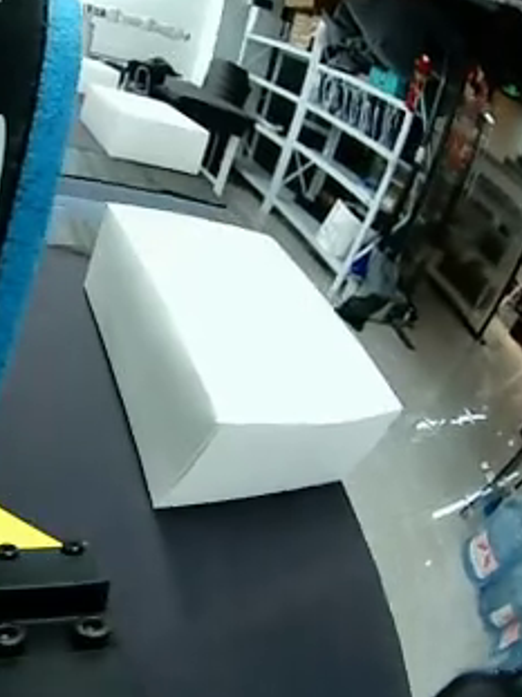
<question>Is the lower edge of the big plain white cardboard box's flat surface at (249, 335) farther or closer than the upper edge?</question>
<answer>closer</answer>
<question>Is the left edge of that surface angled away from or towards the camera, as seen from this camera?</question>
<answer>towards</answer>
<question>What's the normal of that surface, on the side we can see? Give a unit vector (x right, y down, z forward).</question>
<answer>x=0.48, y=-0.73, z=-0.48</answer>
